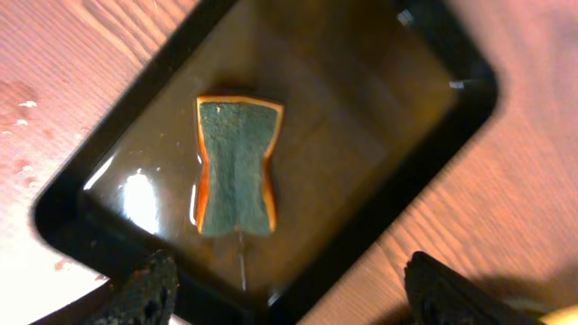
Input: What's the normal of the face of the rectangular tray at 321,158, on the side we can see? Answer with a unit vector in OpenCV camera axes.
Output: x=0.18, y=0.26, z=-0.95
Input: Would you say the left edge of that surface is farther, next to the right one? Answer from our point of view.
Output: no
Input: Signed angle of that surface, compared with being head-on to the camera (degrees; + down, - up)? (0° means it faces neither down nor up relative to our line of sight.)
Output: 15
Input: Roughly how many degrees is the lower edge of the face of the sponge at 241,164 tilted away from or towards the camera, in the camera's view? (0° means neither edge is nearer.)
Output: 16 degrees away from the camera
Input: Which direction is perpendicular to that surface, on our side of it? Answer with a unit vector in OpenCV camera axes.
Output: x=0.17, y=0.26, z=-0.95
